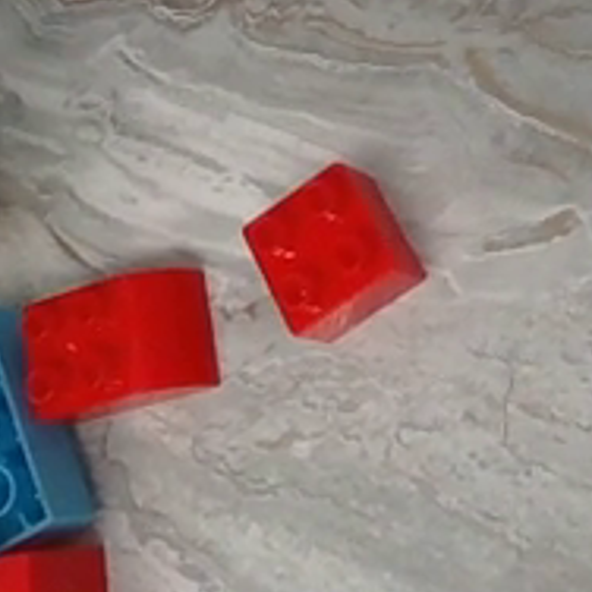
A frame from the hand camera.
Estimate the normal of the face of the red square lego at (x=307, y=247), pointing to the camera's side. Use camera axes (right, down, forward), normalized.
x=-0.46, y=-0.08, z=-0.88
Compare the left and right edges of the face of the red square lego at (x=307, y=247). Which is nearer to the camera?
The right edge
